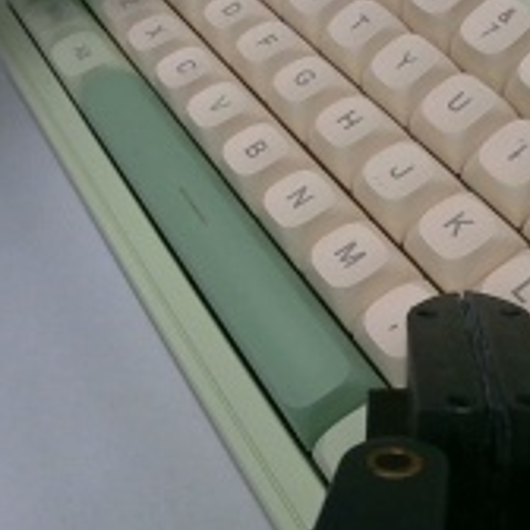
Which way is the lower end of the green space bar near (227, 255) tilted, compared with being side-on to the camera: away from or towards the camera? Towards
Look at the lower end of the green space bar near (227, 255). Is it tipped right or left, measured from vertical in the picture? Right
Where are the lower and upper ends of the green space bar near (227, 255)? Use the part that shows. (347, 418) and (92, 72)
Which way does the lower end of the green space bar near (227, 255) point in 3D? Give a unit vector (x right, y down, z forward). (0.46, 0.61, -0.64)
